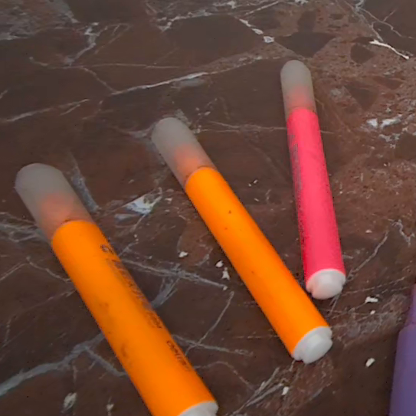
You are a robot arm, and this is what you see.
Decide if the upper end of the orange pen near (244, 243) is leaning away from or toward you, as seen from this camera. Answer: Away from me
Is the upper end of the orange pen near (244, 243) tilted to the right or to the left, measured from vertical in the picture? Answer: To the left
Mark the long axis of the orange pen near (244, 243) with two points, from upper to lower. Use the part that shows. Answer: (161, 119) and (320, 357)
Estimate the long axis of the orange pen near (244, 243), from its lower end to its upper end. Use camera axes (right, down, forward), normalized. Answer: (-0.39, -0.65, 0.65)
